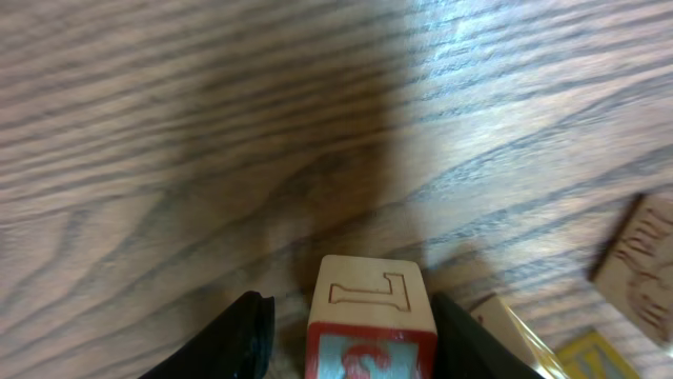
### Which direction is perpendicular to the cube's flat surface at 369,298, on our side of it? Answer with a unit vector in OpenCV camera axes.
x=0.04, y=-0.94, z=-0.33

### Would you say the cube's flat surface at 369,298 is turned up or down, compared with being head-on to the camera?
up

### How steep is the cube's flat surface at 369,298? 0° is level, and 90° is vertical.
88 deg

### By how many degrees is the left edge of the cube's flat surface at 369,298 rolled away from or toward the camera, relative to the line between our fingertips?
toward the camera by 2 deg

